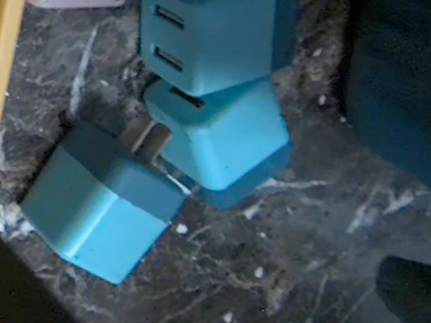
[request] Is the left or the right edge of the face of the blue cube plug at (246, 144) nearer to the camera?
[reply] Left
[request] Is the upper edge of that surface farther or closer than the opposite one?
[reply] Closer
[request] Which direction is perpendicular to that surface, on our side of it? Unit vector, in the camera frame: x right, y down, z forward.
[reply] (0.72, 0.50, -0.48)
